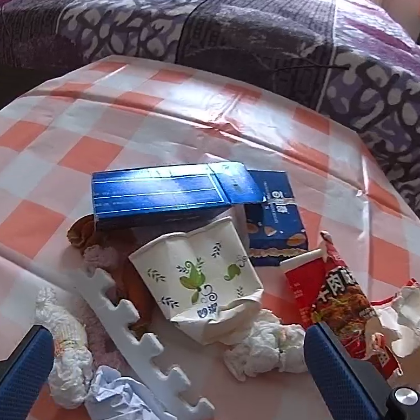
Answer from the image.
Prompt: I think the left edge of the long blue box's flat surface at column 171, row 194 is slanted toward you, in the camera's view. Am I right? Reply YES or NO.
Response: YES

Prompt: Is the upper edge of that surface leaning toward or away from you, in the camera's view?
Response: Away.

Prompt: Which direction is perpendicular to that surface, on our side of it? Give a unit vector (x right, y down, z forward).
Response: x=0.28, y=-0.68, z=-0.68

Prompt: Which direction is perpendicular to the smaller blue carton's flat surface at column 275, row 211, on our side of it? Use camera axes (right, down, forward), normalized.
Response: x=0.12, y=-0.68, z=-0.72

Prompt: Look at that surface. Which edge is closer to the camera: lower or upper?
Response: Lower.

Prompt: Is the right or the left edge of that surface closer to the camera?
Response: Left.

